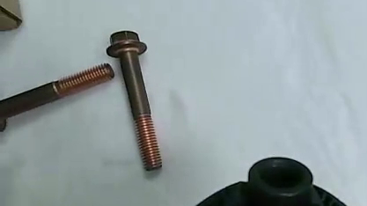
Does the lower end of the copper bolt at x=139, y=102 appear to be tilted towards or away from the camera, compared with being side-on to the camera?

towards the camera

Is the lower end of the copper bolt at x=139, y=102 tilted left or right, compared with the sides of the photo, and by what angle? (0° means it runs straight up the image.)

right by 13°

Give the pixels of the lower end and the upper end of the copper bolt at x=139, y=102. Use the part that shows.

x=154, y=169 and x=122, y=31

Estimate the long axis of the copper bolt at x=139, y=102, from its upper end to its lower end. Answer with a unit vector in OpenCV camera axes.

(0.21, 0.96, -0.15)

